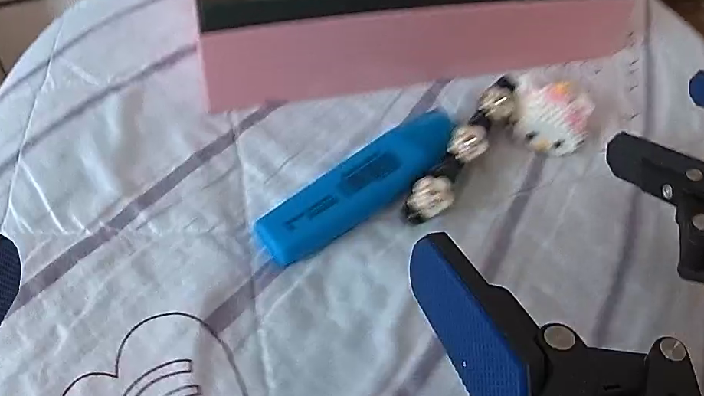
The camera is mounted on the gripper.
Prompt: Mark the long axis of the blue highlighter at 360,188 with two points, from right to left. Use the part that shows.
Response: 450,119 and 265,251

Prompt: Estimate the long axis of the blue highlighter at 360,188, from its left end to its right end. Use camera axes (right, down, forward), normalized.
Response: [0.75, -0.52, 0.41]

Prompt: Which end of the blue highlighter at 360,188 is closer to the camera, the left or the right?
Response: the left end

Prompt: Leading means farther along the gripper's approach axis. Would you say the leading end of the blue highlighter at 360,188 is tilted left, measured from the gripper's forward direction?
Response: no

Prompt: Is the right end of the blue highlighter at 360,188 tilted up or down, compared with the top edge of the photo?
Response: up

